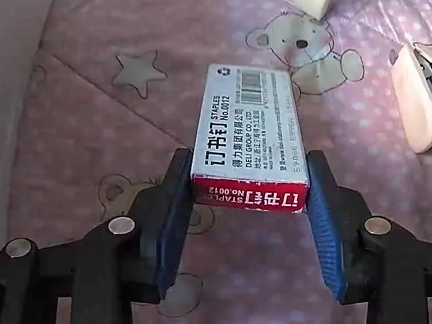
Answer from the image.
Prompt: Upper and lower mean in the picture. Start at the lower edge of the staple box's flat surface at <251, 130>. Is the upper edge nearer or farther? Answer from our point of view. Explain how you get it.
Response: Normal (right, down, forward): (-0.01, -0.71, -0.71)
Result: Farther

